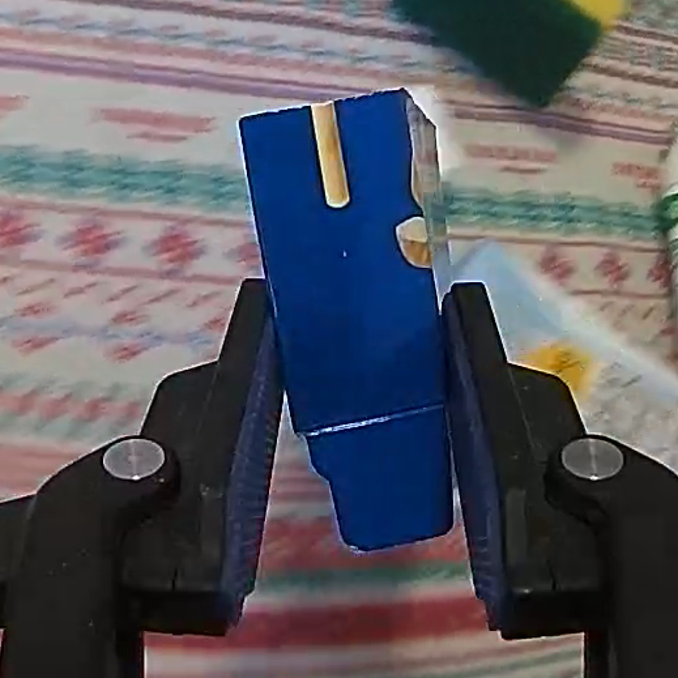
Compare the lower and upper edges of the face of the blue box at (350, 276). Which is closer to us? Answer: upper
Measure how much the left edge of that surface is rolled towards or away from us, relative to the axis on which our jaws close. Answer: 0 deg
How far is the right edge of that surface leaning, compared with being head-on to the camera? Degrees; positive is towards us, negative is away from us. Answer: 1
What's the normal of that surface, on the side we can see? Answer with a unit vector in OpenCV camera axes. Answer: [-0.03, 0.24, -0.97]
